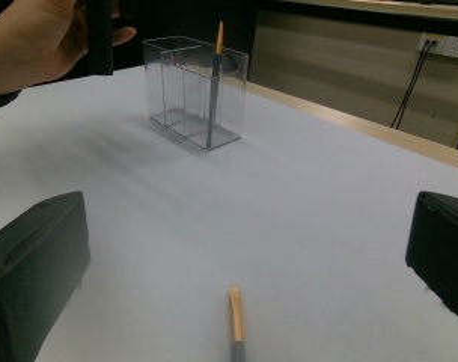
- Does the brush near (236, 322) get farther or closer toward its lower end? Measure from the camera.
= closer
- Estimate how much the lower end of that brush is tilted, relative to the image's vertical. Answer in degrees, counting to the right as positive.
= 3
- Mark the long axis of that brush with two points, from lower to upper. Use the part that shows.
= (238, 361) and (234, 287)
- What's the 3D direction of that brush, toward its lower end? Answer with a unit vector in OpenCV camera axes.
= (0.03, 0.59, -0.81)
